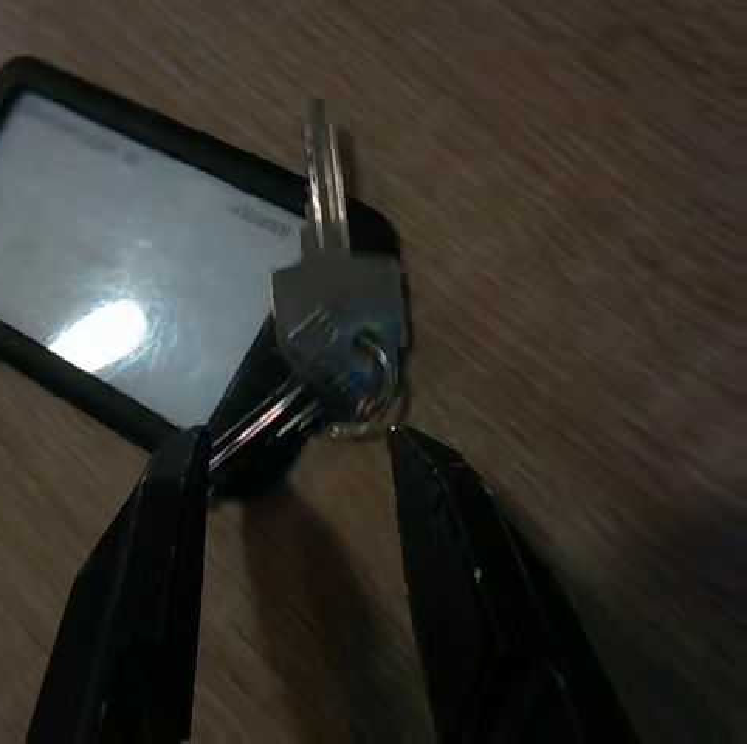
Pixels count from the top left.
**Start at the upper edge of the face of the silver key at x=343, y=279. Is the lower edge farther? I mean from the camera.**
No.

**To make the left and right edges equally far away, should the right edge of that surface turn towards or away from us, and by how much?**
Turn it 2° towards us.

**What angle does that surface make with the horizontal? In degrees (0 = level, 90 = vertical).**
8°.

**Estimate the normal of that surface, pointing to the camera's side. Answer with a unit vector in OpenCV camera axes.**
(0.08, -0.20, -0.98)

